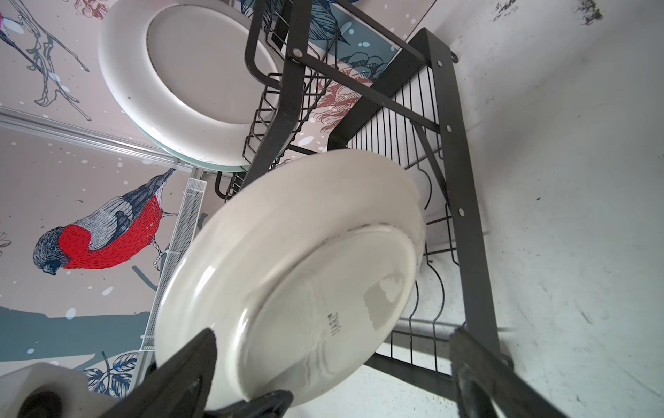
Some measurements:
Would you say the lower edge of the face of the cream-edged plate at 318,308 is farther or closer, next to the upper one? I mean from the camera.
farther
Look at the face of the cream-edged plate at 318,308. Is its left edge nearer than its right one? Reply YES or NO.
YES
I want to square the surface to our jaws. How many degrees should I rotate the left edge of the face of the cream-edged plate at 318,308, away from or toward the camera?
turn it away from the camera by 32°
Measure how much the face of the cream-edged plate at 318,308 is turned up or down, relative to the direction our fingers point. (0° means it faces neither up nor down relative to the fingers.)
down by 1°
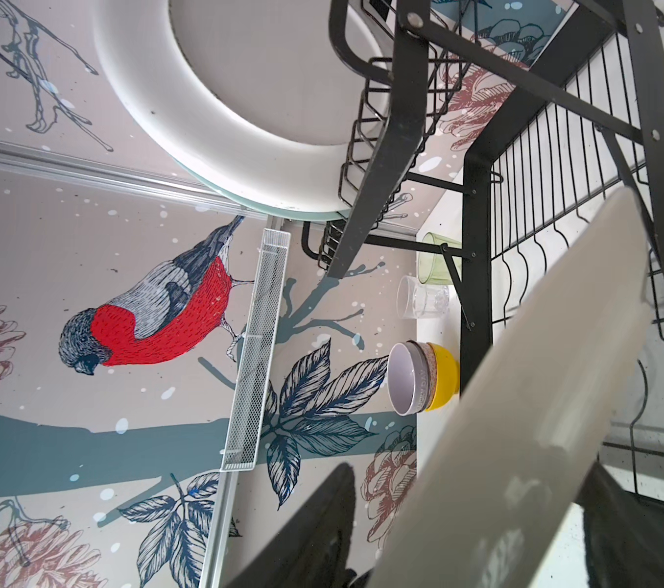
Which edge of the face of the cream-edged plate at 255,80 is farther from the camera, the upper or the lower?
upper
